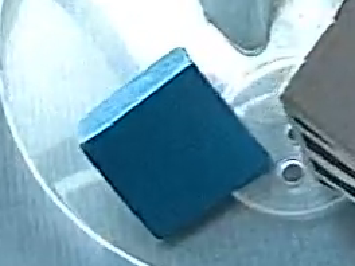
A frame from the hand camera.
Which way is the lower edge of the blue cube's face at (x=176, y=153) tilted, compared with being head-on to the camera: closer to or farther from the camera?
farther
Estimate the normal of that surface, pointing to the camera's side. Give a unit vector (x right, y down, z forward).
[0.09, 0.25, -0.96]
